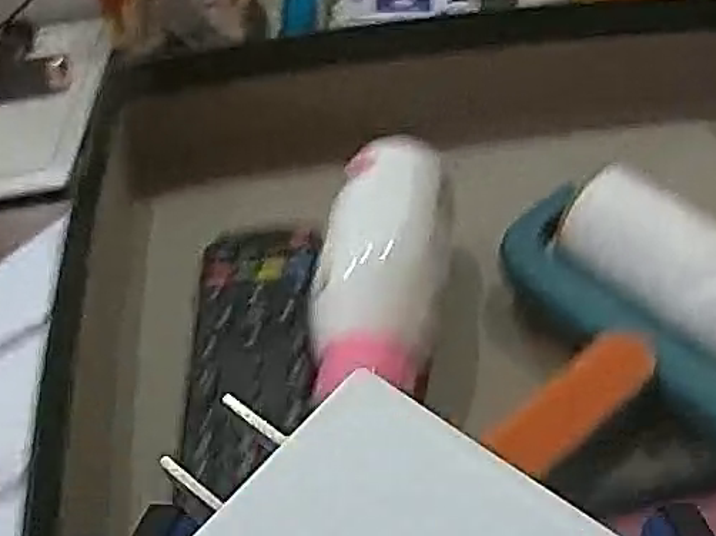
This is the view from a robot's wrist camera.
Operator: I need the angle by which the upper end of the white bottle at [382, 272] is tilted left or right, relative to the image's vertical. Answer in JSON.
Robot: {"direction": "right", "degrees": 6}
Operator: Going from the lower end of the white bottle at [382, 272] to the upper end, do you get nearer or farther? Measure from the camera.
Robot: farther
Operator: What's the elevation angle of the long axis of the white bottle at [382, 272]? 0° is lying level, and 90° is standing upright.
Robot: 12 degrees
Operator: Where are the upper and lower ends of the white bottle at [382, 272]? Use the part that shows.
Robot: [398, 136] and [367, 407]
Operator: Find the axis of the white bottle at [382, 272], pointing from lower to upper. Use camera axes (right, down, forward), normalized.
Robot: [0.11, -0.81, 0.57]
